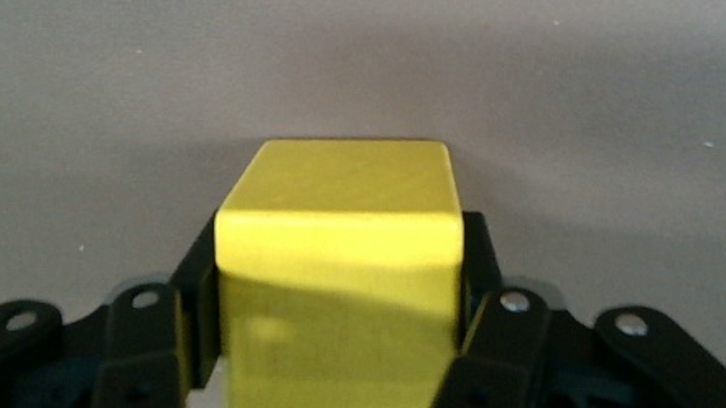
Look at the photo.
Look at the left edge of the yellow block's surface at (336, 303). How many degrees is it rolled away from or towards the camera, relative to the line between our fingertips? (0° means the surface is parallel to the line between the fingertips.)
0 degrees
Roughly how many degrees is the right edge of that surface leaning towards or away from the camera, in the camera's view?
5 degrees towards
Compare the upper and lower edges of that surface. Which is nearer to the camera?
upper
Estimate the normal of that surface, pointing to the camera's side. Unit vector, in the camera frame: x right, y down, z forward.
[-0.04, 0.36, -0.93]
